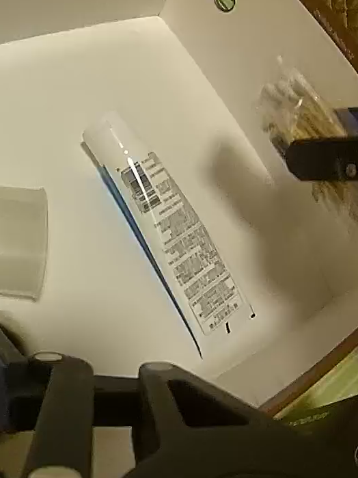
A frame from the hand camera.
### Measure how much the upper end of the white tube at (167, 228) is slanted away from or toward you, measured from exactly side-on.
toward by 3 deg

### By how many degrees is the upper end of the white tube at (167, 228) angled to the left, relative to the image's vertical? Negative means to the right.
31

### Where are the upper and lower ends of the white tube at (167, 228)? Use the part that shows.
(97, 121) and (229, 340)

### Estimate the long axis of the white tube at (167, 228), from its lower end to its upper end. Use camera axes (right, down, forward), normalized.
x=-0.53, y=-0.84, z=-0.08

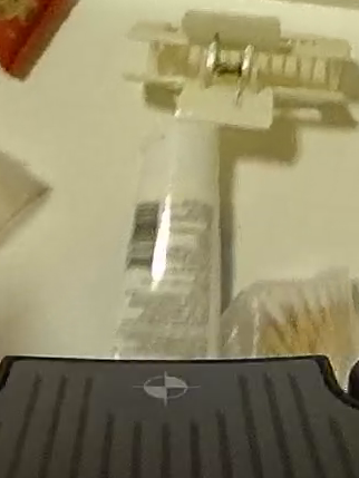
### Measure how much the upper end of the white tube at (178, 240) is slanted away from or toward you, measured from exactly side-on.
away by 14 deg

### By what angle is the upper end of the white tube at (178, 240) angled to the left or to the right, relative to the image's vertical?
right by 4 deg

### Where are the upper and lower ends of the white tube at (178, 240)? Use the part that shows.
(187, 118) and (169, 362)

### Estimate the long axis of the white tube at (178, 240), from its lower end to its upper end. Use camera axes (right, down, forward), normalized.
x=0.07, y=-0.97, z=0.24

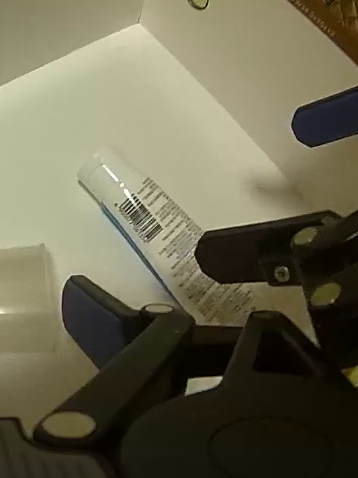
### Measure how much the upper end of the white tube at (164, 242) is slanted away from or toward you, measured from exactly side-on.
toward by 2 deg

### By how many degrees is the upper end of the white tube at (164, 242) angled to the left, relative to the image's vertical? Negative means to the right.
37

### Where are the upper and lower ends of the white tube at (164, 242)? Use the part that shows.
(95, 153) and (229, 334)

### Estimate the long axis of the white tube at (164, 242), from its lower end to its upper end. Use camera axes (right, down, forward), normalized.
x=-0.62, y=-0.79, z=-0.05

